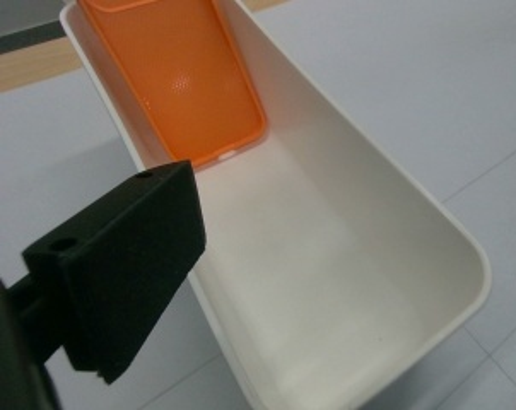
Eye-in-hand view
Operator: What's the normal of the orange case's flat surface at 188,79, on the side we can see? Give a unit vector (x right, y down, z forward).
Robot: (0.24, 0.28, -0.93)
